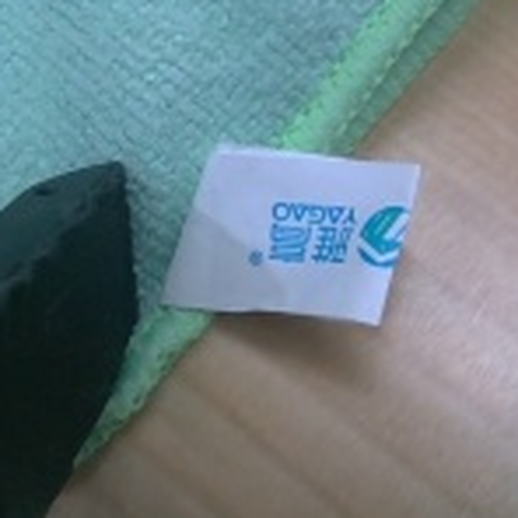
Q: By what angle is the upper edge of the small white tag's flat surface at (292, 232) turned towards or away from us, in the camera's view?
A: 5° away
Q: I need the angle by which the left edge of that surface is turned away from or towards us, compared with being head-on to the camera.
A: 14° away
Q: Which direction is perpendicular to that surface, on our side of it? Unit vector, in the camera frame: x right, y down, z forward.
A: x=-0.29, y=-0.05, z=-0.96
